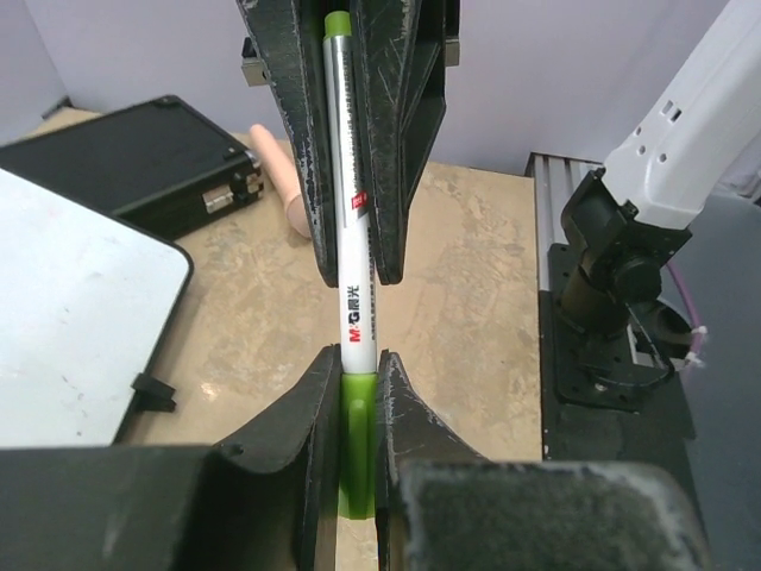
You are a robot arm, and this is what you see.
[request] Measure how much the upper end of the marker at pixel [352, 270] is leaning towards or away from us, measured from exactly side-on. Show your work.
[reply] Ends: upper [338, 11]; lower [366, 518]
Axis, lower to upper (right, down, forward): (-0.06, -1.00, 0.05)
Result: 7° away from us
